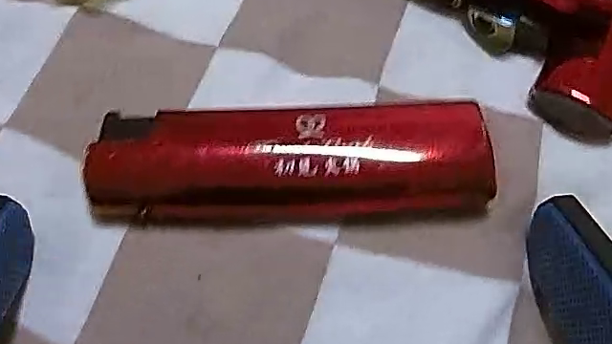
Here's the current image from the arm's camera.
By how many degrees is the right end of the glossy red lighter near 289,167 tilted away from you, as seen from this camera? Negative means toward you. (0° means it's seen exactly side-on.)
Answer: -3
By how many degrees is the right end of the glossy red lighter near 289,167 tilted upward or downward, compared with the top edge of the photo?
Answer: Upward by 2°.
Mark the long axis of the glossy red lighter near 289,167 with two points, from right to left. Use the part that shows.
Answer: 494,155 and 83,167
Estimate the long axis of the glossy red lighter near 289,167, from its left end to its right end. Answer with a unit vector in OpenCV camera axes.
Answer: [1.00, -0.03, -0.01]
